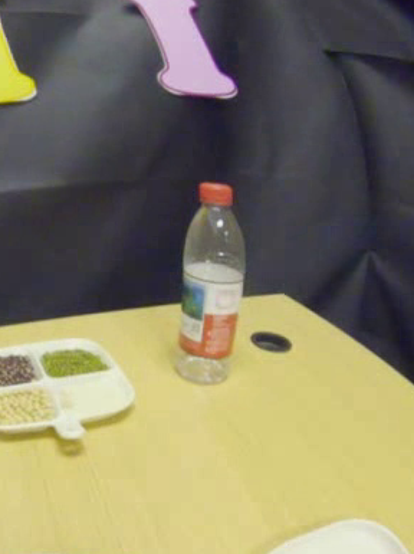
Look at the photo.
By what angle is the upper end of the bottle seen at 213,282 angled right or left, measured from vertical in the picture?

5° right

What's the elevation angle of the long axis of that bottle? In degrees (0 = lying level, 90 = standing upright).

86°

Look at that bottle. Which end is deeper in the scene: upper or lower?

lower

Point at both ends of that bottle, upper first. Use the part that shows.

215,183 and 198,382

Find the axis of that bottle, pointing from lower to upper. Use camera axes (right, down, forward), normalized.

[0.11, -0.97, -0.21]

